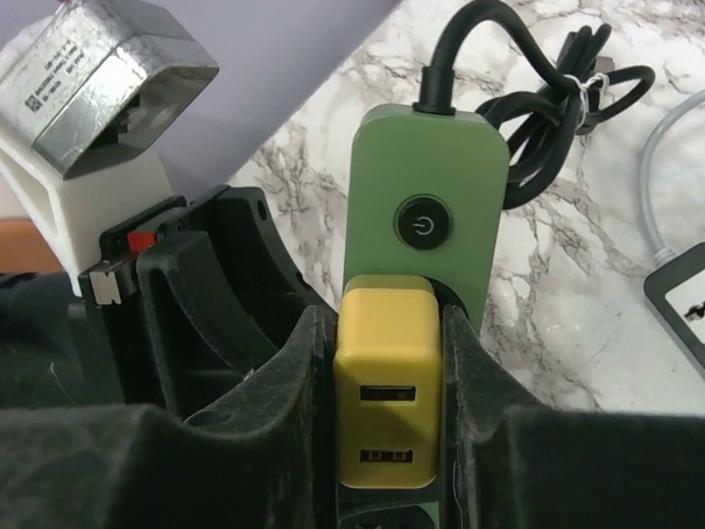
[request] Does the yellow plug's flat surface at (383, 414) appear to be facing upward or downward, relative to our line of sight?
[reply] Downward
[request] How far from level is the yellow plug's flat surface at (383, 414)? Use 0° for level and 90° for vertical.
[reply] 46°
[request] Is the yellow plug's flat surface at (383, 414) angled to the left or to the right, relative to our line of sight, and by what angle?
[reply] 4° to the left
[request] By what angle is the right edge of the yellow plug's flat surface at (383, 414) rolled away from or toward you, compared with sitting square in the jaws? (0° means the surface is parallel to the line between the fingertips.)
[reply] 0°
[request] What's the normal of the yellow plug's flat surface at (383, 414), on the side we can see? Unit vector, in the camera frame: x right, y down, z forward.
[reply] (-0.11, 0.36, -0.93)
